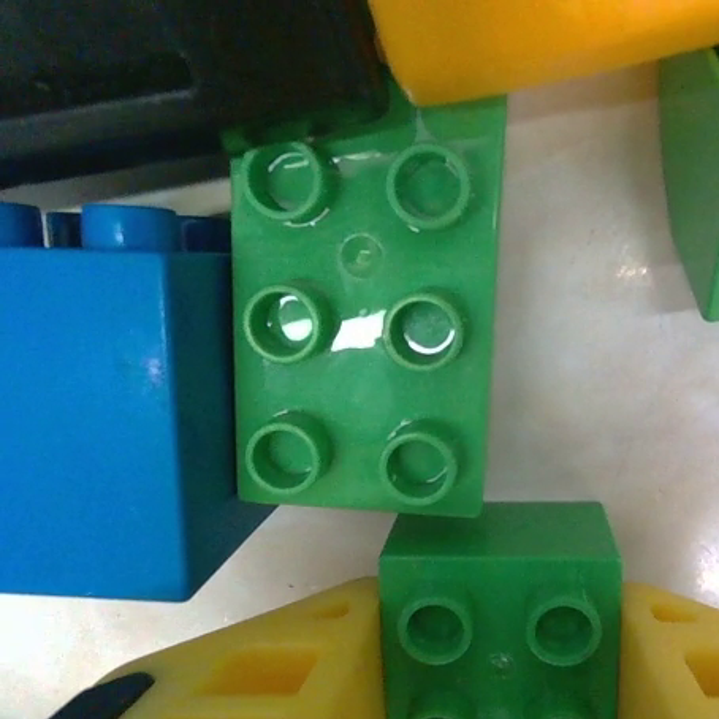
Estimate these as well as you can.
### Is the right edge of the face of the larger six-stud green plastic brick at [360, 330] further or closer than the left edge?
closer

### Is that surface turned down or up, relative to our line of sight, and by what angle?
down by 7°

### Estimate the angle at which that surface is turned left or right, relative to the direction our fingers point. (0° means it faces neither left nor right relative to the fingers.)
0°

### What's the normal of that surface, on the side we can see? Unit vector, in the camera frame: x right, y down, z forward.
(-0.22, 0.17, -0.96)

